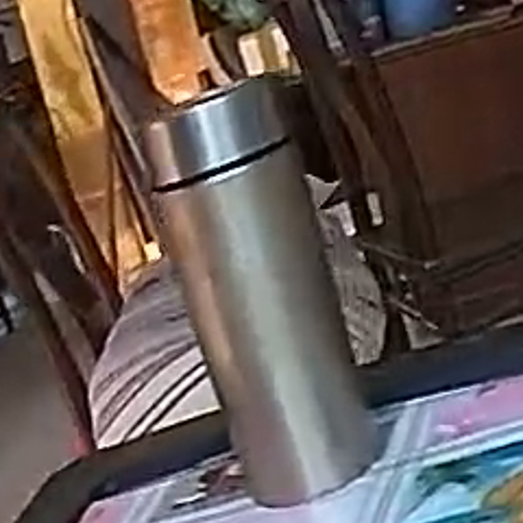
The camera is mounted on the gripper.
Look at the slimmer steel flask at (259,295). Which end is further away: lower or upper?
lower

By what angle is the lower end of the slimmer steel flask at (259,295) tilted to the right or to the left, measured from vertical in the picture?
right by 16 deg

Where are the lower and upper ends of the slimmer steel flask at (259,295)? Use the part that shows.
(322,496) and (205,93)

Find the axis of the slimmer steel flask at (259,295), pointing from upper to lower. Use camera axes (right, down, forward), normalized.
(0.31, 0.94, 0.17)

